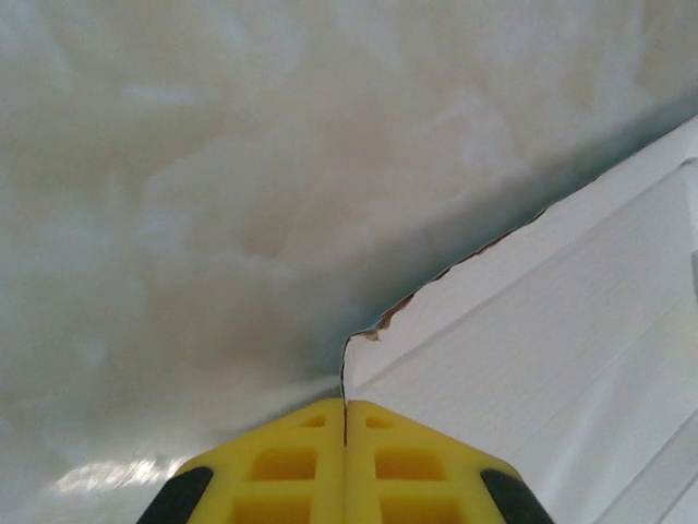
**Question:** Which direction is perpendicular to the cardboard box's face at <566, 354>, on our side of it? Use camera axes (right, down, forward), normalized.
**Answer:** (0.51, 0.16, -0.84)

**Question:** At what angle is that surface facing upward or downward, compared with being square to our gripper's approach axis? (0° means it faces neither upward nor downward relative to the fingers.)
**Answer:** 15 degrees upward

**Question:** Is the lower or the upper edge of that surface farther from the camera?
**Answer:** The lower edge

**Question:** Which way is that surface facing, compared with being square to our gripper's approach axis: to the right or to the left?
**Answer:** To the right

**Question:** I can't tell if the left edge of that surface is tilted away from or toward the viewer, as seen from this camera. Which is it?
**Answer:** Toward the viewer

